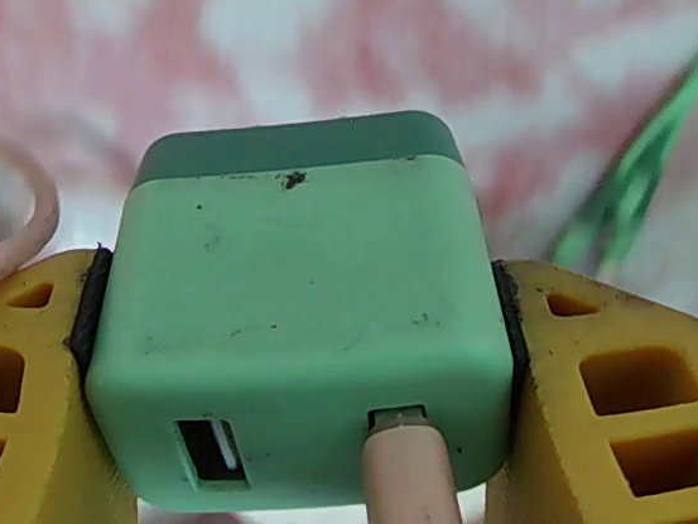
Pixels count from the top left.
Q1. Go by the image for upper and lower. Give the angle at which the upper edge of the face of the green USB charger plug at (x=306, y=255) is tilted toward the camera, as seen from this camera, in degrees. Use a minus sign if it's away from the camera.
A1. -49

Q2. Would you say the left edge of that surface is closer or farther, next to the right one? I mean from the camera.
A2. Farther

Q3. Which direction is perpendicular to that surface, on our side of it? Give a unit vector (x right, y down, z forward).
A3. x=-0.10, y=-0.75, z=-0.66

